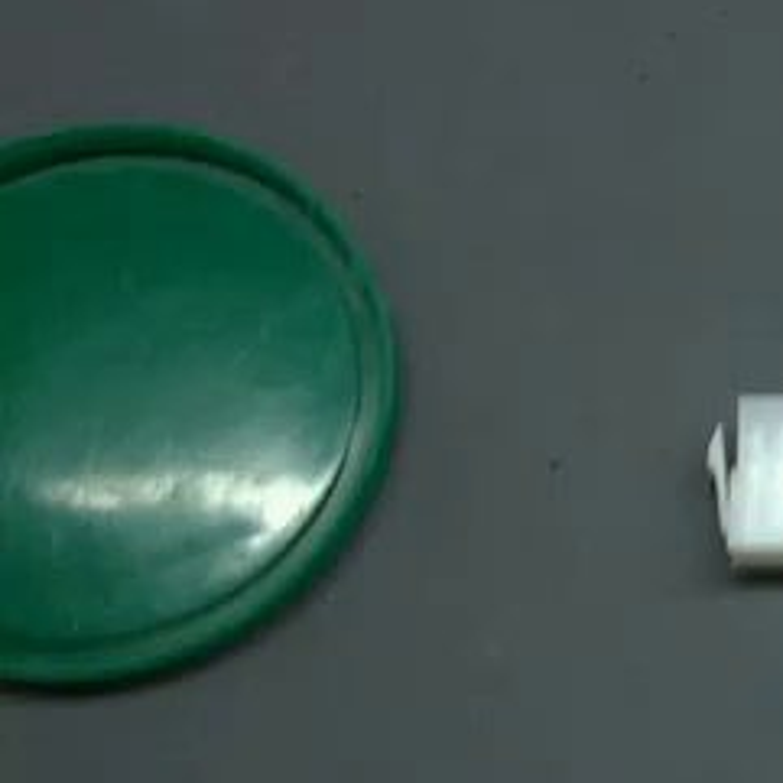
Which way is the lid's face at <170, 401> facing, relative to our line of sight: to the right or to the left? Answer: to the left
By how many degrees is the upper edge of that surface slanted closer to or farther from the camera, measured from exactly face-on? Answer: 20° farther from the camera
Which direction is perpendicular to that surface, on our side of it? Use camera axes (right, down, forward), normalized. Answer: (-0.20, -0.33, -0.92)
